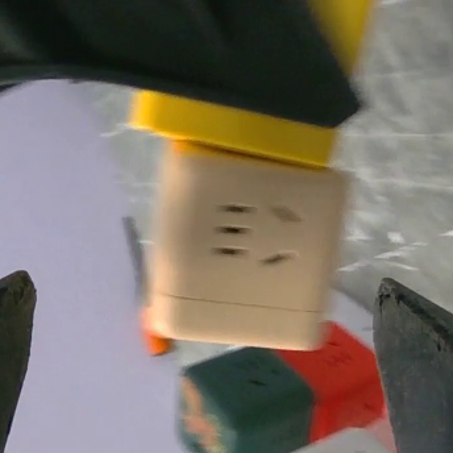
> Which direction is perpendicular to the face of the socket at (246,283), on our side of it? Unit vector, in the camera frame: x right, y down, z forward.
x=0.11, y=0.28, z=-0.95
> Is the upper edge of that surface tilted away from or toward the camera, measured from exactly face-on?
Toward the camera
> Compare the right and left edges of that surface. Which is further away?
The right edge
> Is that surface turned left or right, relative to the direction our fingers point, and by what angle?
Right by 8°
